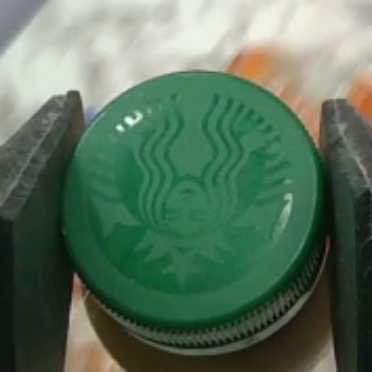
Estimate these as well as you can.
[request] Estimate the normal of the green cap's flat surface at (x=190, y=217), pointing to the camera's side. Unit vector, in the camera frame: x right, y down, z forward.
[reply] [-0.18, -0.36, -0.92]
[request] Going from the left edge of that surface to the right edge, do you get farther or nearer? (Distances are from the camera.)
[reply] nearer
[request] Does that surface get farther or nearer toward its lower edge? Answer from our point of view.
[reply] nearer
